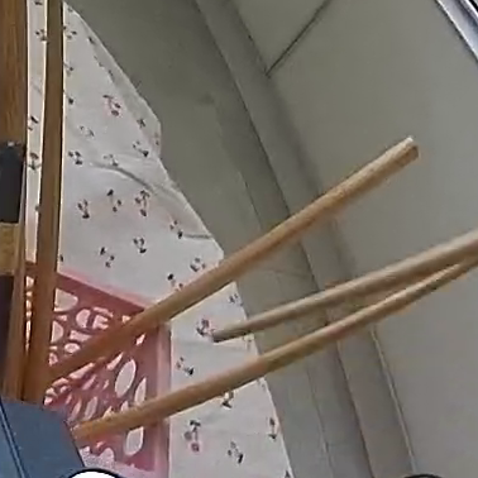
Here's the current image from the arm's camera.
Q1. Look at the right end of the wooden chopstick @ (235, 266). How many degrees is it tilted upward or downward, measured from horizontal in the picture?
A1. upward by 33°

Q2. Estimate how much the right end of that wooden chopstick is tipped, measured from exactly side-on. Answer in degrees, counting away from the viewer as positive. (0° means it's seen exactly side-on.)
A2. 1

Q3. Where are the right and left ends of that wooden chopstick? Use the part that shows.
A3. (414, 142) and (46, 377)

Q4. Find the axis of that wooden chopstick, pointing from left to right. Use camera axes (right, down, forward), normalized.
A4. [0.85, -0.52, 0.04]

